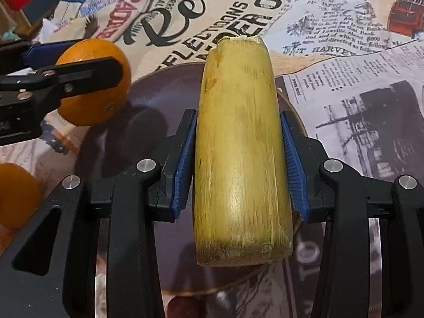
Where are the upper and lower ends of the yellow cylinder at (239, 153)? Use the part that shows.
(235, 37) and (243, 266)
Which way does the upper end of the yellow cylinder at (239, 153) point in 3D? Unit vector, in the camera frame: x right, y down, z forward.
(0.02, -0.96, 0.29)
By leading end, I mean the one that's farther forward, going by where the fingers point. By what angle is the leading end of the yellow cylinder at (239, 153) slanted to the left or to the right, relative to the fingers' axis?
To the left by 2°
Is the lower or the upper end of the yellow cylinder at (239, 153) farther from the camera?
The upper end
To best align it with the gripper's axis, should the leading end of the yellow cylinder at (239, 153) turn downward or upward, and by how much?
Turn it downward by 35°
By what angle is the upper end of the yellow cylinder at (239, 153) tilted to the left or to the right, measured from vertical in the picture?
To the left by 2°
